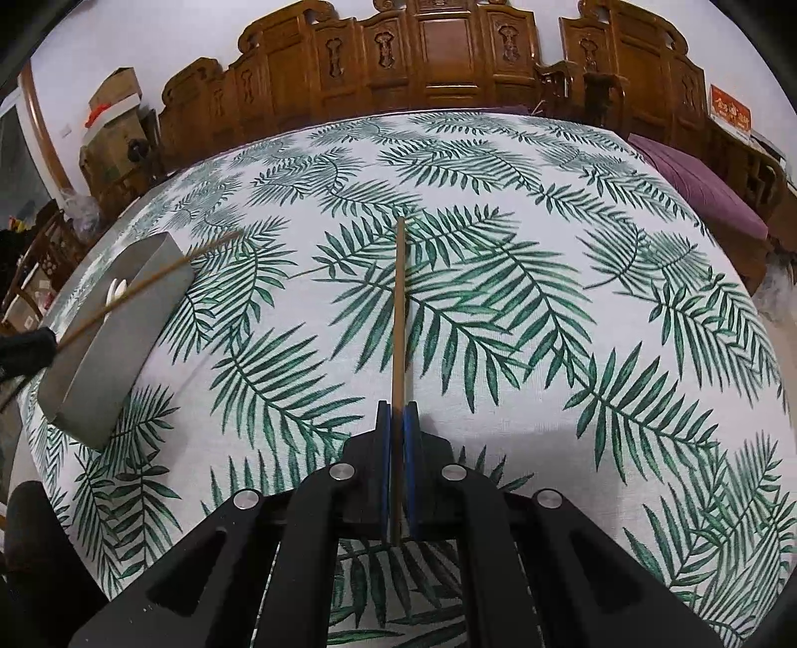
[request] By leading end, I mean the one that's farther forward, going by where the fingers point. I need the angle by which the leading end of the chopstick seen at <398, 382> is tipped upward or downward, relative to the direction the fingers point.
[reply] 37° upward
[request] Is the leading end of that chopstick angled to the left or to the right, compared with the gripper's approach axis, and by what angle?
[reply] 1° to the right
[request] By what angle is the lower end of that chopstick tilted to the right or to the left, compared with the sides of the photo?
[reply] 1° to the left
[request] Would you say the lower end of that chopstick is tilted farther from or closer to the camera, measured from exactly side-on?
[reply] closer to the camera
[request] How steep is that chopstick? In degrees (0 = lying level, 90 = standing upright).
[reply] 2°
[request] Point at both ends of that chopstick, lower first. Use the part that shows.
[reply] <395, 545> and <400, 217>
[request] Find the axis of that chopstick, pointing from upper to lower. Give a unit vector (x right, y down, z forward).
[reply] x=-0.01, y=0.76, z=-0.65
